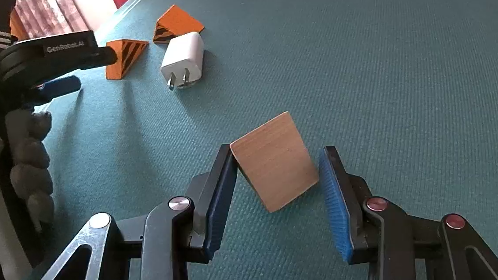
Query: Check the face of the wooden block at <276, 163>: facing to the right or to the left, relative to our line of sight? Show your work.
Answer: Normal (right, down, forward): [0.19, 0.08, -0.98]
Result: right
